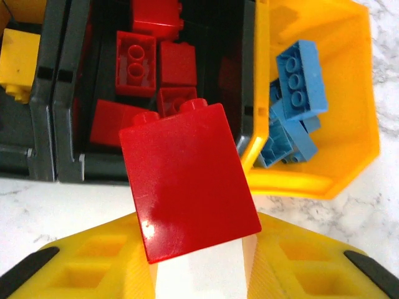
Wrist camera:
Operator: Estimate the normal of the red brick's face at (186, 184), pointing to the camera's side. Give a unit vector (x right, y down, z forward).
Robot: (0.01, -0.13, -0.99)
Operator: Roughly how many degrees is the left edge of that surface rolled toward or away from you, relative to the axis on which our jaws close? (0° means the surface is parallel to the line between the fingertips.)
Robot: 1 degree toward.
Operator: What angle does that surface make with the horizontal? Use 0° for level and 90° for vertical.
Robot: 19 degrees.
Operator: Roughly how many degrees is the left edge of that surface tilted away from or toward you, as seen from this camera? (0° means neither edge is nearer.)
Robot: 3 degrees away.
